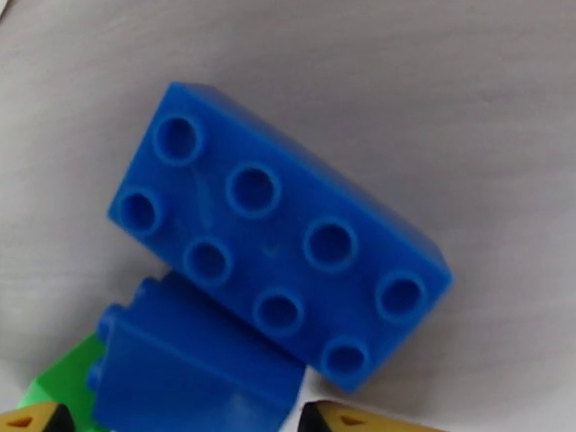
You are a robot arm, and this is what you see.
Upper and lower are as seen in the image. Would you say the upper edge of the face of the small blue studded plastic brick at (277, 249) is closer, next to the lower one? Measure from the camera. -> yes
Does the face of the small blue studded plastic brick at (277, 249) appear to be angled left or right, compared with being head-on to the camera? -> left
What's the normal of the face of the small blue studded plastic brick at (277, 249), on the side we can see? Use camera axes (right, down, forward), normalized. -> (-0.12, 0.19, -0.97)
